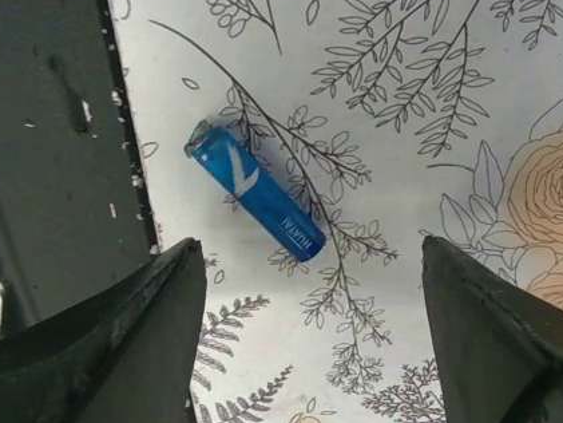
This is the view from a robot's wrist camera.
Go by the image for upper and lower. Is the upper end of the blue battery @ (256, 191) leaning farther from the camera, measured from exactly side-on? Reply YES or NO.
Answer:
NO
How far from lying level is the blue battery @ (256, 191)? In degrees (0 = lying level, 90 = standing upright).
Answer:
0°.
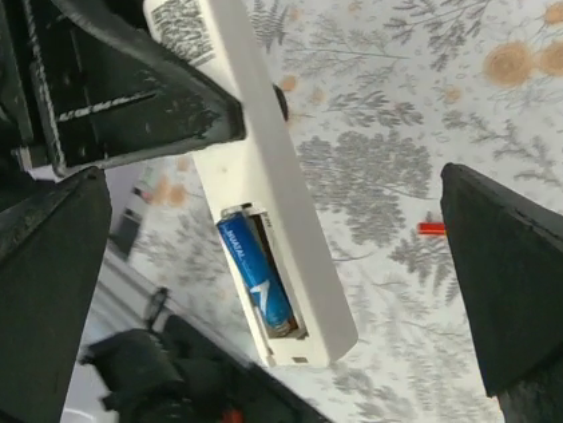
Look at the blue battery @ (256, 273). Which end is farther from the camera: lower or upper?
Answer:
The lower end.
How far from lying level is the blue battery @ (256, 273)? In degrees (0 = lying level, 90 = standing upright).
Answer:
31°.
